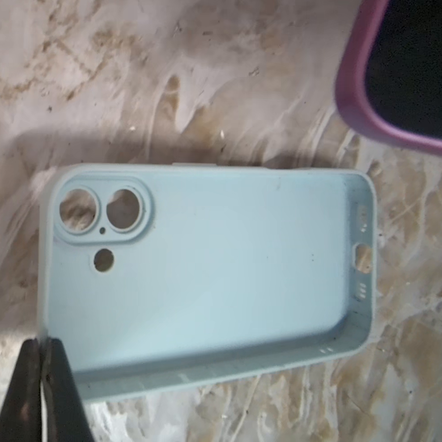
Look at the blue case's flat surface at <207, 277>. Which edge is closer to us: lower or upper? Upper.
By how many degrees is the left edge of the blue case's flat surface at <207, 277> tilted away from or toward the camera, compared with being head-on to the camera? Toward by 44 deg.
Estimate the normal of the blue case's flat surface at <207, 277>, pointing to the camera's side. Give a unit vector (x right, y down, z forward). x=0.70, y=0.15, z=-0.70
